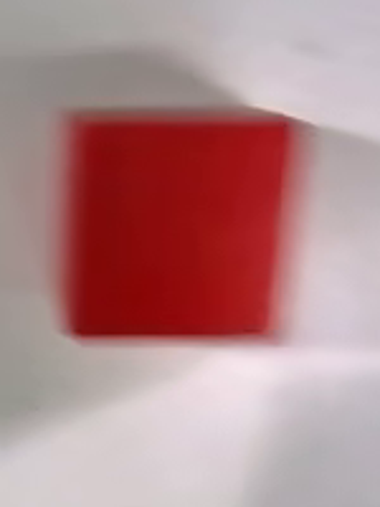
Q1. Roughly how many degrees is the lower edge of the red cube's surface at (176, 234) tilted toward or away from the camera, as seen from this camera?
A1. 9 degrees away from the camera

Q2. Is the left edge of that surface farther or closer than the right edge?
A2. closer

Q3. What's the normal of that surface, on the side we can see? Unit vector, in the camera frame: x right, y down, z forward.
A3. [0.17, 0.17, -0.97]

